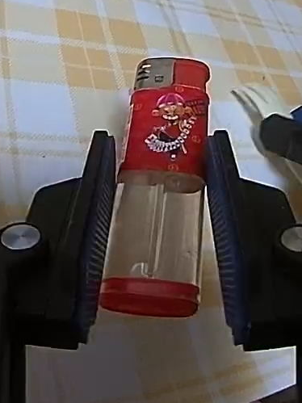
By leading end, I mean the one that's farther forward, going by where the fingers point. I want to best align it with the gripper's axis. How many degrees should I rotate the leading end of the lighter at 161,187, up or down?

Turn it 24° down

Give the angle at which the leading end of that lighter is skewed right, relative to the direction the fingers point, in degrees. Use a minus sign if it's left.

6

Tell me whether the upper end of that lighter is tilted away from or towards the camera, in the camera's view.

Away

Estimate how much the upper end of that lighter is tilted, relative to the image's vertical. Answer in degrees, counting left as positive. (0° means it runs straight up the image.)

-6

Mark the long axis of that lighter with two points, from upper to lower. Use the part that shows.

173,56 and 148,317

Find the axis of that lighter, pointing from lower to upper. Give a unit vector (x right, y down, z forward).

x=0.09, y=-0.87, z=0.49

